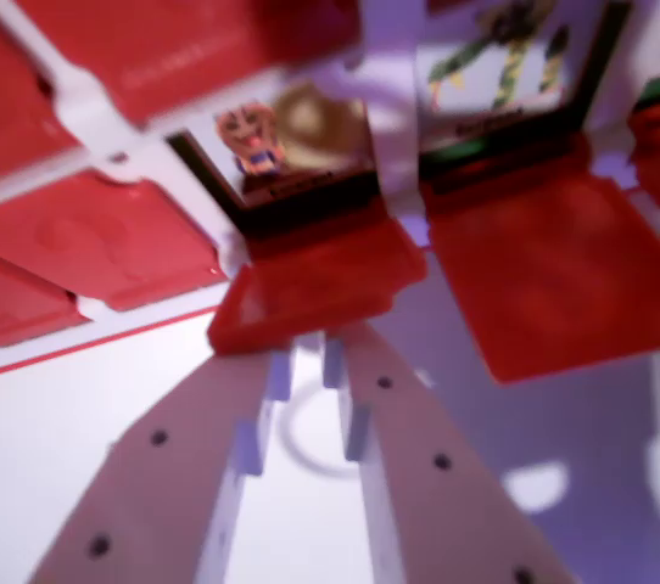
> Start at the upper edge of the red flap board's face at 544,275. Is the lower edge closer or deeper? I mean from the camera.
Closer.
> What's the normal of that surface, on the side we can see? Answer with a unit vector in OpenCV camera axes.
[-0.23, -0.44, -0.87]
